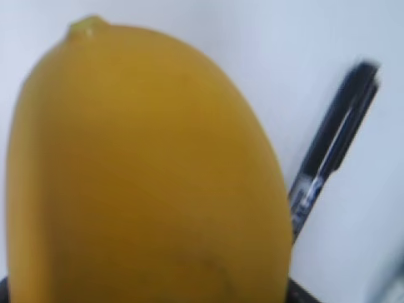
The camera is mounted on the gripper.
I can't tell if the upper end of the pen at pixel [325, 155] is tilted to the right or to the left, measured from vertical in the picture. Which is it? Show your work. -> Ends: upper [371, 63]; lower [284, 237]
Result: Right.
